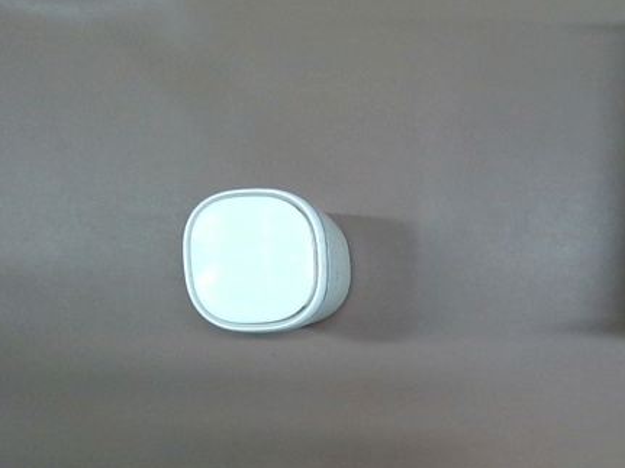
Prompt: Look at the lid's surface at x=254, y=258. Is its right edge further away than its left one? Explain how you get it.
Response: Normal (right, down, forward): x=-0.27, y=-0.12, z=-0.95
Result: nope

